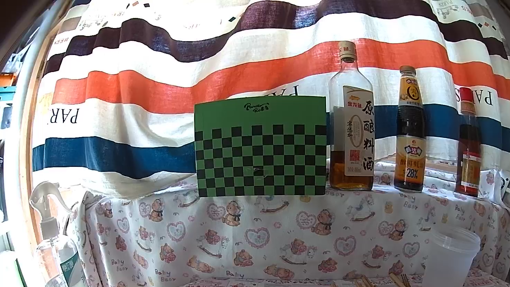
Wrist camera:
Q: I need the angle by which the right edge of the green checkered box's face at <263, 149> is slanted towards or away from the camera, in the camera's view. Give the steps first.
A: Normal (right, down, forward): (-0.14, -0.02, -0.99)
Result: towards by 6°
